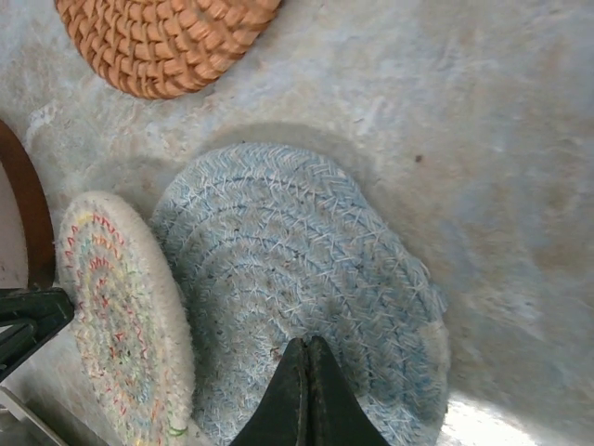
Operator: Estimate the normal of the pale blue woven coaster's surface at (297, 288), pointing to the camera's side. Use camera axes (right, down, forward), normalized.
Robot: x=-0.50, y=0.17, z=-0.85
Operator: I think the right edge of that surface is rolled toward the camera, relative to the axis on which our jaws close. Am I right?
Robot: yes
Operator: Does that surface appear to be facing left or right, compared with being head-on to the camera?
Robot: left
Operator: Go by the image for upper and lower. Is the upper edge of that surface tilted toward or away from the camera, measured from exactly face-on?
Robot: toward the camera
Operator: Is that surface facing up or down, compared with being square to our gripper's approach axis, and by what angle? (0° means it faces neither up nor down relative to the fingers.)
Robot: 15° up
